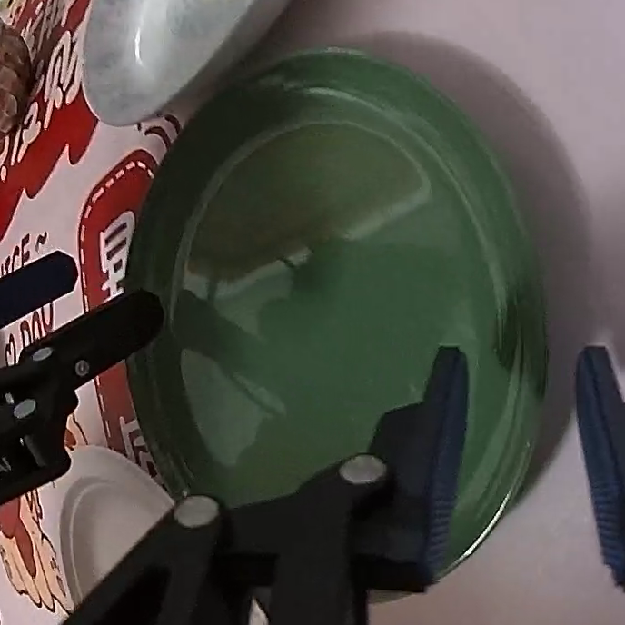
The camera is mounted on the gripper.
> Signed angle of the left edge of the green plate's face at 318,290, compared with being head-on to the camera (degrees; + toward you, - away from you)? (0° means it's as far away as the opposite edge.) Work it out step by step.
Normal (right, down, forward): [-0.64, 0.03, -0.77]
Result: -39
